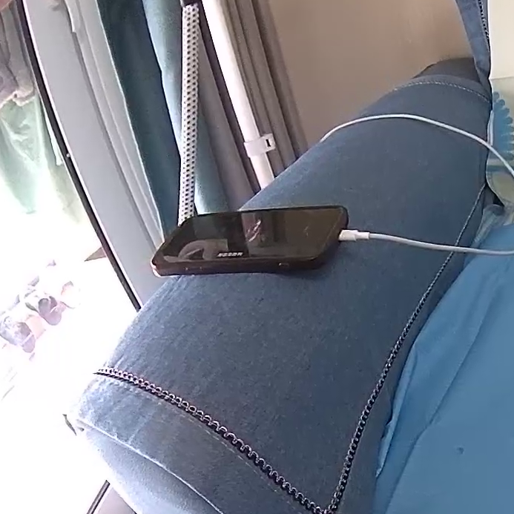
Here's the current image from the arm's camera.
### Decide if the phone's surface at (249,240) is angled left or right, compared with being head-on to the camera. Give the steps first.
Normal (right, down, forward): (-0.28, -0.80, -0.52)
Result: left

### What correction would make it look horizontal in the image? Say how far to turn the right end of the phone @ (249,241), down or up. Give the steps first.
Ends: right (347,237); left (151,249)
Result: turn it 4 degrees down

